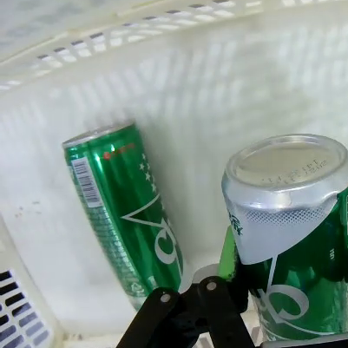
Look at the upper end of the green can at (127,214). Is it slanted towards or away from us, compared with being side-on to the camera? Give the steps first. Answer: Ends: upper (99,128); lower (164,297)
Axis, lower to upper (right, down, forward): (-0.28, -0.93, -0.23)
Result: Towards.
